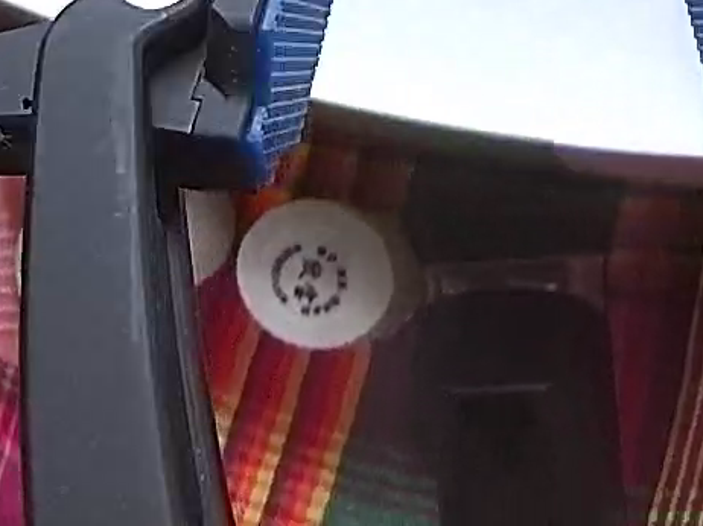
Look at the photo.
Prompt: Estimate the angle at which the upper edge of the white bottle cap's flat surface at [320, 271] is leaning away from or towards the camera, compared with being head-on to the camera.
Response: 1 degree away from the camera.

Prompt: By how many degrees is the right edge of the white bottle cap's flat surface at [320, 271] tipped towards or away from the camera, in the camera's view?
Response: 20 degrees towards the camera.

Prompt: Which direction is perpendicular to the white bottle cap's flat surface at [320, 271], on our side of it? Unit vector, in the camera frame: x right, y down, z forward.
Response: x=-0.32, y=-0.03, z=-0.95

